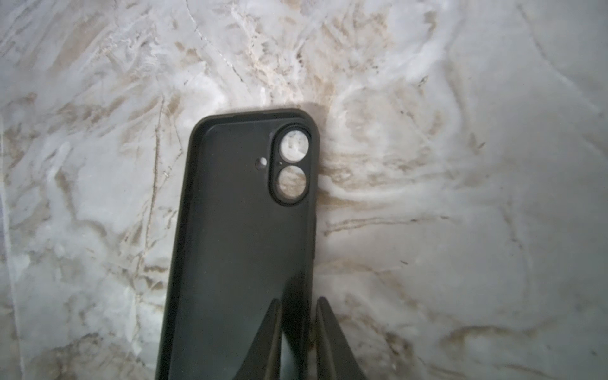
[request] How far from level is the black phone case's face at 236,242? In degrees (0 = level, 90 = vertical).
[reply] 0 degrees.
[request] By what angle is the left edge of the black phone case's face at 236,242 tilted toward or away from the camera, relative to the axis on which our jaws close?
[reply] Away from the camera by 15 degrees.
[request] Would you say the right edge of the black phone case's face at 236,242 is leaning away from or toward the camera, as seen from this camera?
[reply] Toward the camera.
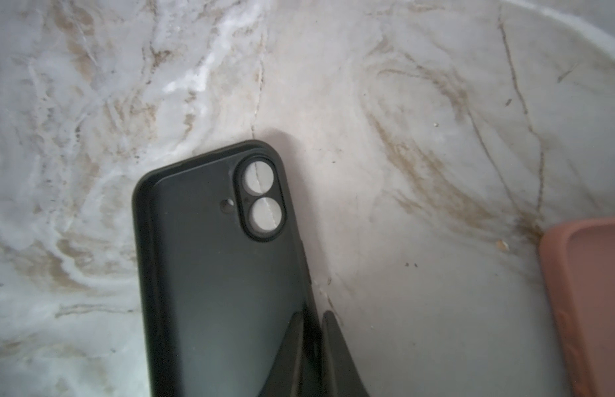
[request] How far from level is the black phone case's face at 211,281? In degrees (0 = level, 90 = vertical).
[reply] 1 degree.
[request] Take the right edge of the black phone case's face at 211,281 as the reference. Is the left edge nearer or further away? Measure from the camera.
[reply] Further away.
